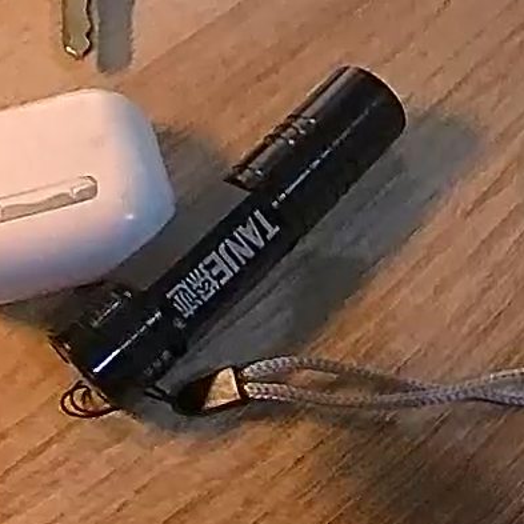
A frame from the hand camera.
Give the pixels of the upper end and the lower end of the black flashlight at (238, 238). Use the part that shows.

(379, 79) and (91, 390)

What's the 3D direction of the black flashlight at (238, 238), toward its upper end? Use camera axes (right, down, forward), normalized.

x=0.62, y=-0.72, z=0.32

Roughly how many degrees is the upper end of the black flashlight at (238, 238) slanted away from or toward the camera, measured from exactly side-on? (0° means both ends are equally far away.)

Away by 20 degrees.

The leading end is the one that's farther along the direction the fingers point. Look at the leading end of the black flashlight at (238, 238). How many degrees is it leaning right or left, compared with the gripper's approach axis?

Right by 43 degrees.

